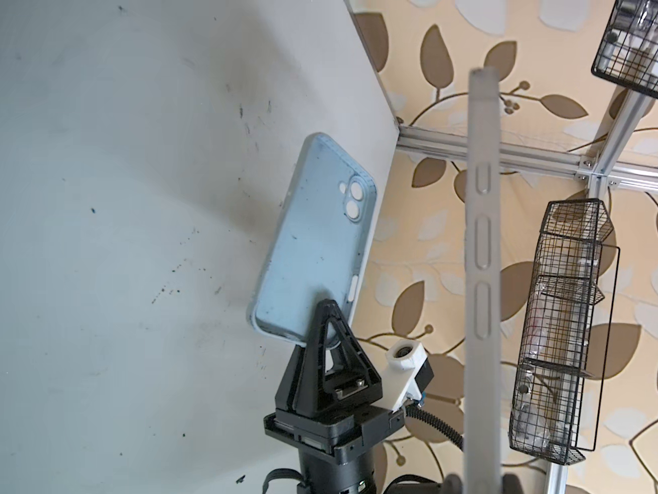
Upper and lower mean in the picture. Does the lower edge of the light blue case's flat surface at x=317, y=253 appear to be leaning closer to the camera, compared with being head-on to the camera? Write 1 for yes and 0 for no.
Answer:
1
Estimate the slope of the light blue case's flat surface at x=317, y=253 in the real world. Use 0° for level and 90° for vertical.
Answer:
27°
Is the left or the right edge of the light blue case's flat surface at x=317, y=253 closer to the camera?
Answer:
Left
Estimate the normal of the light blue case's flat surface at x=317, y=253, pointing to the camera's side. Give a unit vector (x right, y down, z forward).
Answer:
[0.65, -0.20, -0.73]
